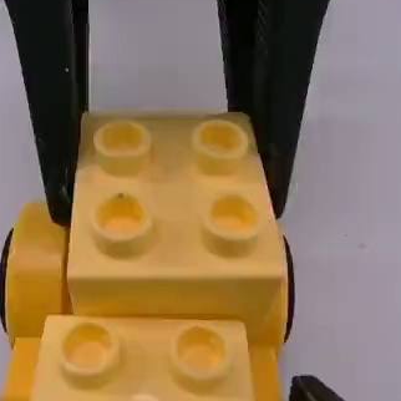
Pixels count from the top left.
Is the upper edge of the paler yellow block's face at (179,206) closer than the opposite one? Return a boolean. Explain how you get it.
Normal (right, down, forward): x=0.10, y=-0.60, z=-0.79
Result: false
